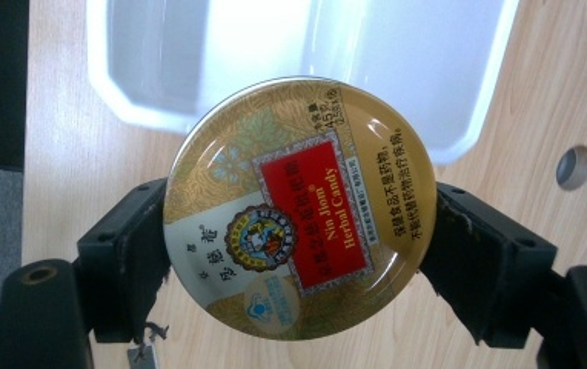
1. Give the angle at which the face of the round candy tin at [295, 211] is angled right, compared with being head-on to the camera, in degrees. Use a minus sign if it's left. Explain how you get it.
Normal (right, down, forward): x=0.15, y=0.22, z=-0.96
Result: 9
